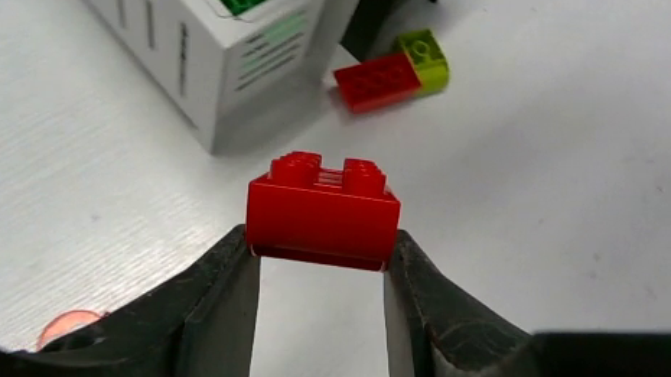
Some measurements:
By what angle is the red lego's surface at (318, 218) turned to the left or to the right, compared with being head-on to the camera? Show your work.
Normal (right, down, forward): (0.03, 0.15, -0.99)
Result: 0 degrees
